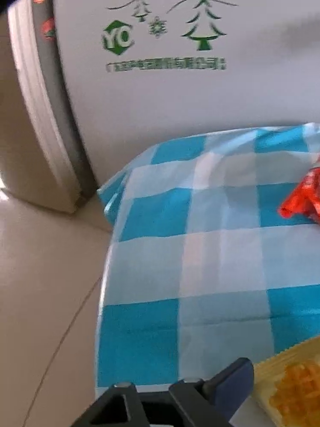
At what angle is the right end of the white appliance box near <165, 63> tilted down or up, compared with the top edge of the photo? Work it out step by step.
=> Ends: right <226, 64>; left <105, 68>
Result: 2° up
